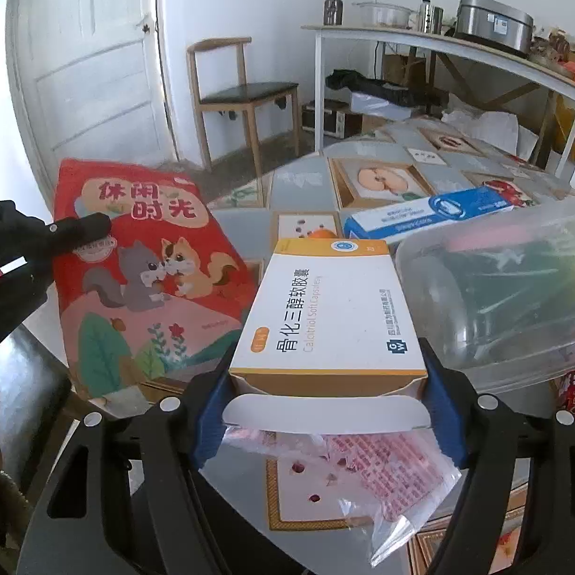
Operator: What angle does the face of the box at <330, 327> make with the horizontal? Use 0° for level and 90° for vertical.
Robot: 15°
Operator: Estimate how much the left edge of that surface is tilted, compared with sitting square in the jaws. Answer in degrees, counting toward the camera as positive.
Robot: 0
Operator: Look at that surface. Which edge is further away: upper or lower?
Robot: Upper
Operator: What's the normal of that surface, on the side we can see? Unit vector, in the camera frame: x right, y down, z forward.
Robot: (-0.06, -0.83, -0.56)
